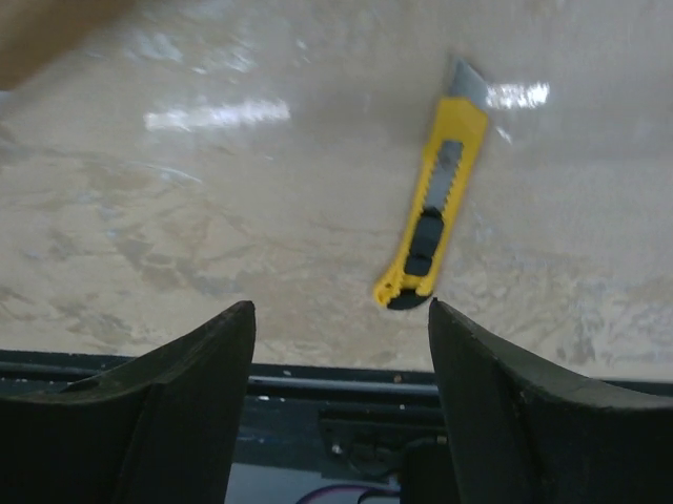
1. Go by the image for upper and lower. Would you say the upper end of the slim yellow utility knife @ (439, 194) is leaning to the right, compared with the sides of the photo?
yes
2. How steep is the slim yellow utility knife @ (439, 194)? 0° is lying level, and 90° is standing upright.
3°
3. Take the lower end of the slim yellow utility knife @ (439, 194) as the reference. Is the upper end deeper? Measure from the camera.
no
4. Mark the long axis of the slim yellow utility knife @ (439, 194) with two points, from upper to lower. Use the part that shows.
(477, 62) and (404, 313)
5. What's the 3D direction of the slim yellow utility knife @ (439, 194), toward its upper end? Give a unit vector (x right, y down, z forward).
[0.12, -0.81, -0.57]
